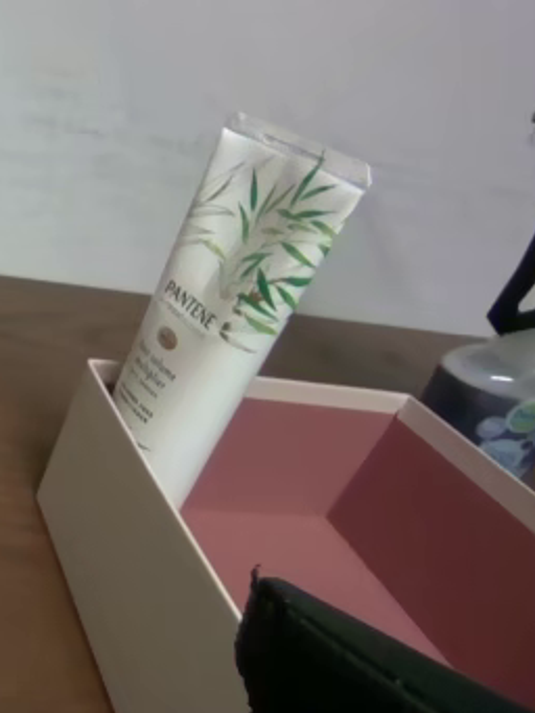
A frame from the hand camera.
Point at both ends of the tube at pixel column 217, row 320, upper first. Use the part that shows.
column 308, row 131 and column 135, row 487
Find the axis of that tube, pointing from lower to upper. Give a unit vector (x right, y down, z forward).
[0.41, -0.87, -0.25]
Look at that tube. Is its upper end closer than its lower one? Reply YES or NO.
YES
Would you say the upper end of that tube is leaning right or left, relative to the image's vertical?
right
